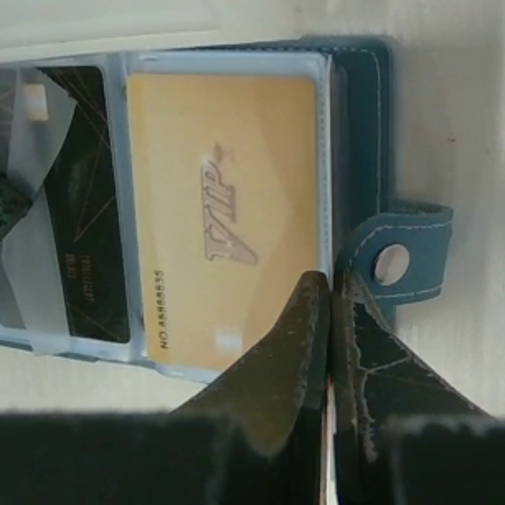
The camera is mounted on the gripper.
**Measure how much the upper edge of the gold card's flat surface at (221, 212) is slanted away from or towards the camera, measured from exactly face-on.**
18° towards the camera

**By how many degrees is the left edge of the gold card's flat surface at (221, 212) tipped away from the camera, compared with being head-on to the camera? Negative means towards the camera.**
31

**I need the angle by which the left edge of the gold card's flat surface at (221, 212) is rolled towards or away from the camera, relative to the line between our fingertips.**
21° away from the camera

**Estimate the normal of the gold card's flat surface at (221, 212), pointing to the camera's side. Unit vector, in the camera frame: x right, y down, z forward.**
(-0.46, 0.31, -0.83)

